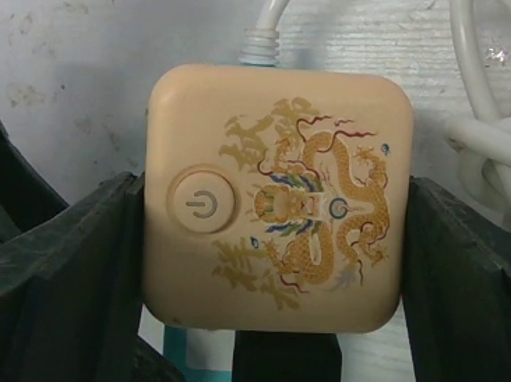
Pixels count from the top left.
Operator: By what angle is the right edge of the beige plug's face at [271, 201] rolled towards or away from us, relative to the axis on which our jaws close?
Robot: 1 degree away
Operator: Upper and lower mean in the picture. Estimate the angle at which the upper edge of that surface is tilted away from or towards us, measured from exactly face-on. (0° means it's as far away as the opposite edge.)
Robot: 7 degrees towards
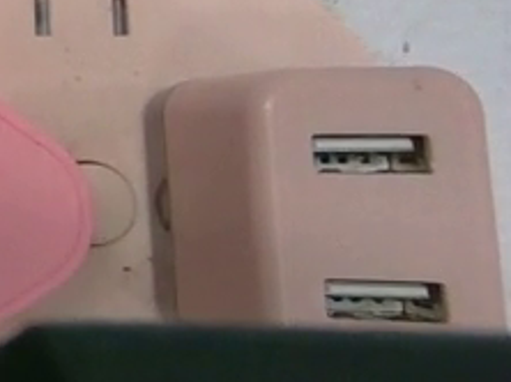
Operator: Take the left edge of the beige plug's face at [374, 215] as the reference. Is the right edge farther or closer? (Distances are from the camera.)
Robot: Farther
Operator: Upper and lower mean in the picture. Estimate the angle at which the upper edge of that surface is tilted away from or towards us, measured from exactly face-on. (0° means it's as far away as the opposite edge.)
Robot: 1 degree towards
